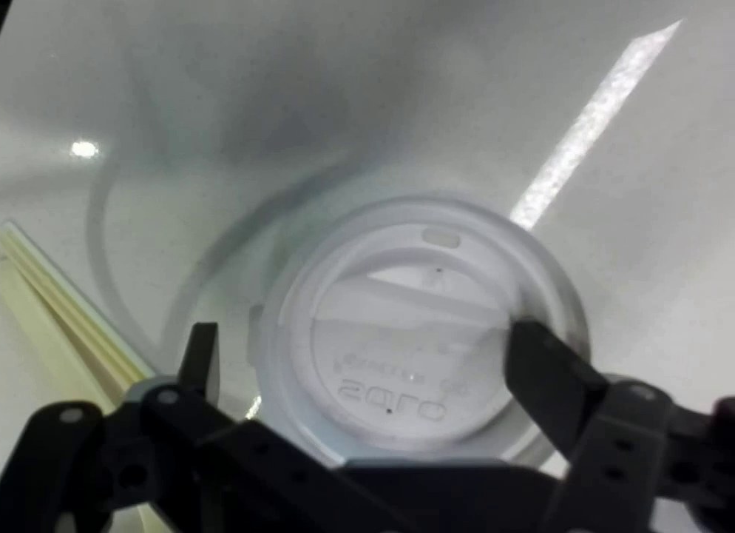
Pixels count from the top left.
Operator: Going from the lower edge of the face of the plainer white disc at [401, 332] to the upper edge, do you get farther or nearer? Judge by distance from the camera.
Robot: Nearer.
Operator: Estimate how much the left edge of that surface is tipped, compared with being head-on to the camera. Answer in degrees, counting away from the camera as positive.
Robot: -4
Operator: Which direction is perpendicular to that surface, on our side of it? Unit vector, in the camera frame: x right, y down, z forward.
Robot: (0.01, 0.21, -0.98)
